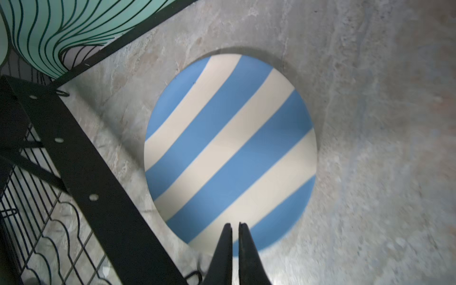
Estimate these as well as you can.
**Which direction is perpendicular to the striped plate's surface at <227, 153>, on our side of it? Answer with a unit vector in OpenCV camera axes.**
x=-0.37, y=-0.05, z=-0.93

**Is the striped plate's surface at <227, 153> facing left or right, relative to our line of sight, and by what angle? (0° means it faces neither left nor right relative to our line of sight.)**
Left by 22°

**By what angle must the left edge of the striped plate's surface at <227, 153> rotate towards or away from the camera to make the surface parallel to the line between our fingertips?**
Turn it towards the camera by 20°

